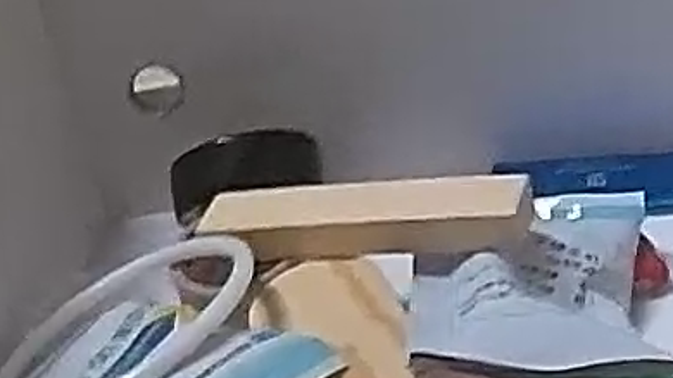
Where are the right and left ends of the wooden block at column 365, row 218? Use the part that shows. column 532, row 214 and column 199, row 227
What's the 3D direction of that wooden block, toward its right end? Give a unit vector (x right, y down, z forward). x=0.91, y=-0.03, z=-0.42
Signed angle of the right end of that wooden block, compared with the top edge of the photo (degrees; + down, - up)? -2
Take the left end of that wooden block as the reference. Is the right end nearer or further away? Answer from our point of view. Nearer.
